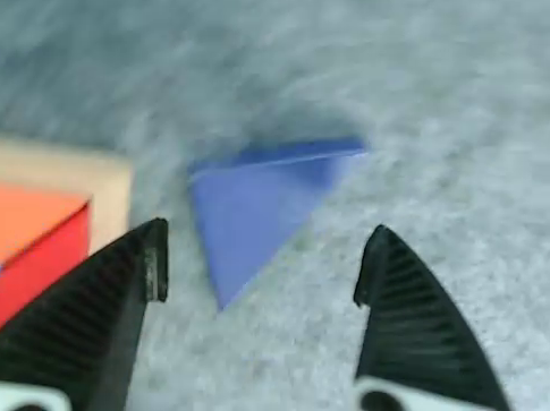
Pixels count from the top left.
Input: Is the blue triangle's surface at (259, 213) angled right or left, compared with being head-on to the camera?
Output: right
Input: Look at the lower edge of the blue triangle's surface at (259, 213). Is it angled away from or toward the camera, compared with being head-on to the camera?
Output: away
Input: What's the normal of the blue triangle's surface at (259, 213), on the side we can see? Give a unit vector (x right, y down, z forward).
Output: [0.16, 0.51, -0.84]
